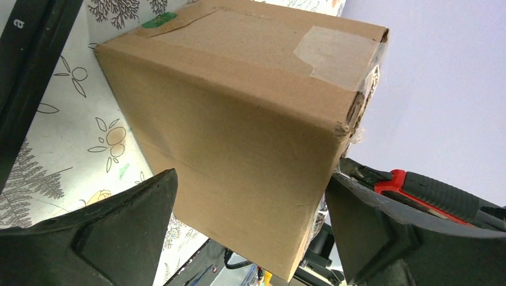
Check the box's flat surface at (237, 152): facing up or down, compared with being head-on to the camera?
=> Down
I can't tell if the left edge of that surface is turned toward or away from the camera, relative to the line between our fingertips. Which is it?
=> Away
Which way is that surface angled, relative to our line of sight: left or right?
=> Left
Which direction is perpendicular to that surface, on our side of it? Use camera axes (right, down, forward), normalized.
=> x=-0.48, y=0.62, z=-0.62
